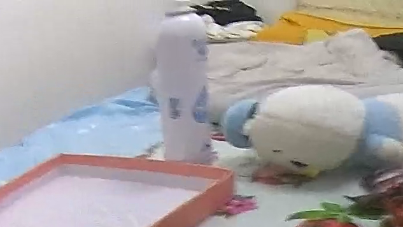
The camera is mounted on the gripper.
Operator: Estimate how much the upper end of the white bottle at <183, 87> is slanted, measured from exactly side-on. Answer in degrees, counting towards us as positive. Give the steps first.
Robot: Ends: upper <180, 9>; lower <189, 166>
Axis, lower to upper (right, down, forward): x=-0.11, y=-0.97, z=-0.21
Result: 9
